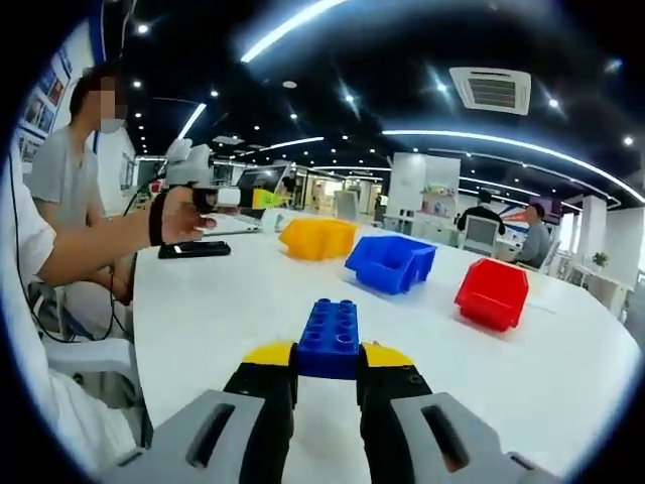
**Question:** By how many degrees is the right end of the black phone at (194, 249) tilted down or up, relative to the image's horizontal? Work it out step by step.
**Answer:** Ends: right (230, 247); left (158, 252)
Result: 4° up

